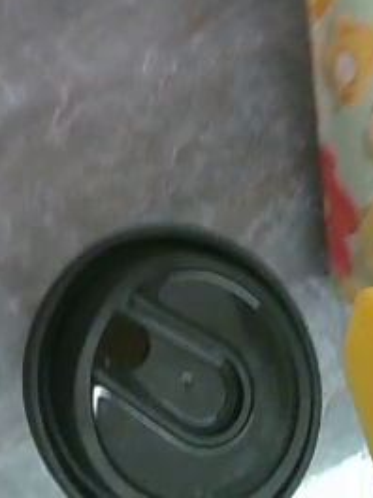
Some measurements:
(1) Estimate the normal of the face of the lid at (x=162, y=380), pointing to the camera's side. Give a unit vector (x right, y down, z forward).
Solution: x=0.28, y=-0.10, z=-0.95
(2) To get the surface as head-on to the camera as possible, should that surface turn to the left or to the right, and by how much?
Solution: turn it to the left by 14°
